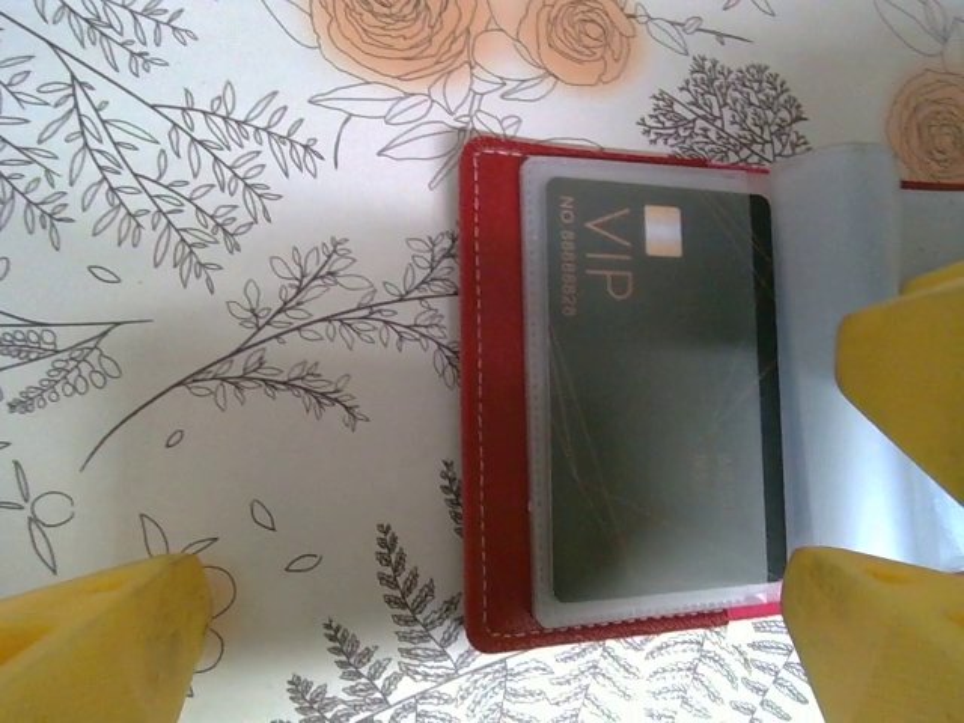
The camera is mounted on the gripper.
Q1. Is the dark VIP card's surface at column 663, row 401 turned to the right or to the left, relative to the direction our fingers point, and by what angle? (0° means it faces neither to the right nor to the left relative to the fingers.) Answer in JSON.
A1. {"direction": "right", "degrees": 15}

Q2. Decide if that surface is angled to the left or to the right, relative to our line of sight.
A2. Right

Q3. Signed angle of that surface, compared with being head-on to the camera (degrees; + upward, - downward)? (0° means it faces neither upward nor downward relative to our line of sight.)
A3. 0

